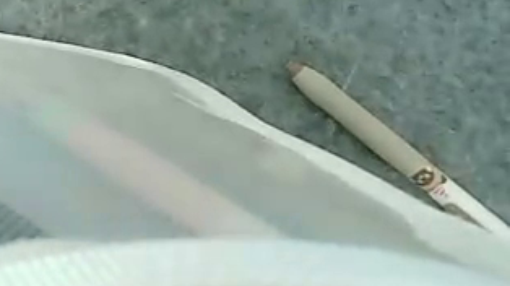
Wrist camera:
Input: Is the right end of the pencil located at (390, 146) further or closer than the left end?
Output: Further
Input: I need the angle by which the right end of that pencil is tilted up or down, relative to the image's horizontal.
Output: 39° down
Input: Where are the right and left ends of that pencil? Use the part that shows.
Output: (503, 238) and (288, 65)
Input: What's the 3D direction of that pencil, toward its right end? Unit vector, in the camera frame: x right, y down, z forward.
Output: (0.74, 0.64, 0.22)
